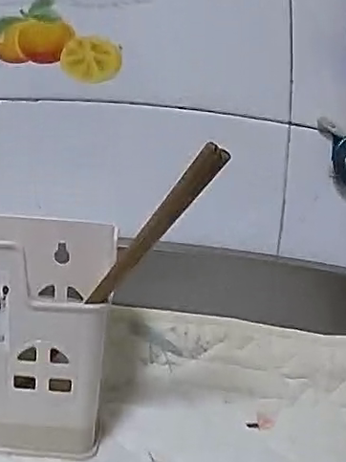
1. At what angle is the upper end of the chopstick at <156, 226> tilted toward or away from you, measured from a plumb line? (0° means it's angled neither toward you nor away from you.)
Toward me by 22 degrees
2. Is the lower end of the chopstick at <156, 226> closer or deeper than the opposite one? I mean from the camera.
Deeper
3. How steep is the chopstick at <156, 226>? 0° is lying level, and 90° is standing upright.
53 degrees
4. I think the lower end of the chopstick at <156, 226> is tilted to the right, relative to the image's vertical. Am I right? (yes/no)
No
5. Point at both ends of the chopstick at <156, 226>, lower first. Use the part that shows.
<89, 306> and <221, 147>
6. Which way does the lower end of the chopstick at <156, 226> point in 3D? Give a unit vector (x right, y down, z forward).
[-0.58, 0.66, 0.47]
